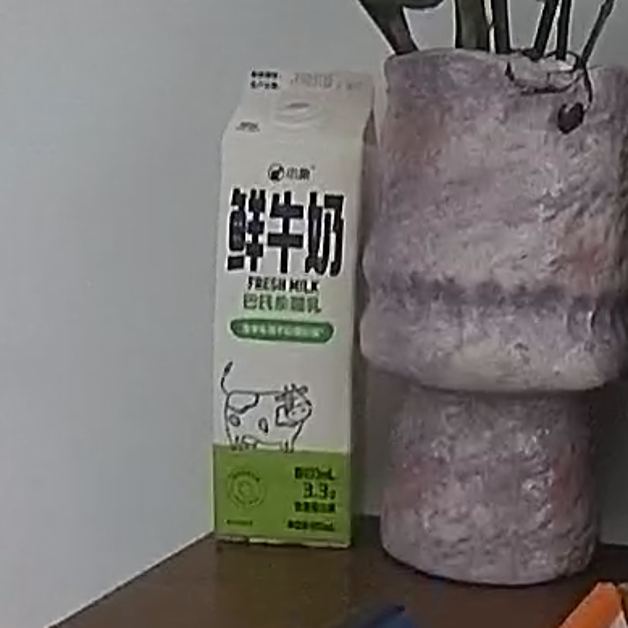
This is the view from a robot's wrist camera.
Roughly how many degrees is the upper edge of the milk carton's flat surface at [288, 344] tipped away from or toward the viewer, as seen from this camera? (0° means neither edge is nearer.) 7° toward the viewer
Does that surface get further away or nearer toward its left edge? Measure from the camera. further away
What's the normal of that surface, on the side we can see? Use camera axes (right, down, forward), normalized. (-0.18, 0.09, -0.98)
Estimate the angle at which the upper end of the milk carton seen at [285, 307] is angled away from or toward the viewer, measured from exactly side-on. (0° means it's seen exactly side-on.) 5° toward the viewer
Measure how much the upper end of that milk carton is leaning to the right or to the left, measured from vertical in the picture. 1° to the right
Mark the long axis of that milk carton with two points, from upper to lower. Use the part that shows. [298, 70] and [286, 545]
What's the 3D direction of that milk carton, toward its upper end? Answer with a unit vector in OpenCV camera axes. (0.03, -1.00, -0.09)
